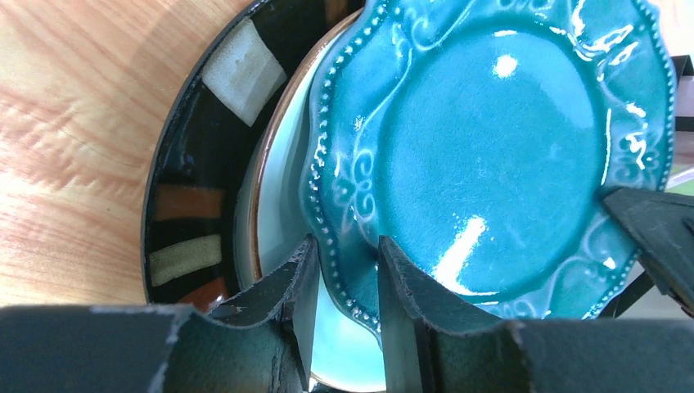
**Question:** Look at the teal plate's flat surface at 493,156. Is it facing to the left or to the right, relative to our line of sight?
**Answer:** to the right

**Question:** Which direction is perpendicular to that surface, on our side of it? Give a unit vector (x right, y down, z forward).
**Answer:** [0.35, 0.17, -0.92]

